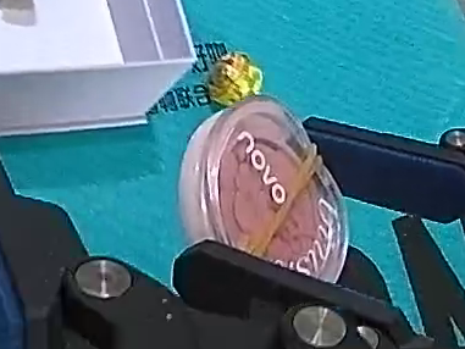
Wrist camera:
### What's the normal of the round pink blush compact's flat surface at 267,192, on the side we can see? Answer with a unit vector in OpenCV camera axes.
[0.67, -0.29, -0.68]

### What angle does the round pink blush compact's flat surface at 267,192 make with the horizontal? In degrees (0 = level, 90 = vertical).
11 degrees.

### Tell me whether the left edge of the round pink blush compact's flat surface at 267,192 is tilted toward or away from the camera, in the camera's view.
Toward.

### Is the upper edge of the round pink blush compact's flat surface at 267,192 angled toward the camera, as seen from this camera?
Nope.

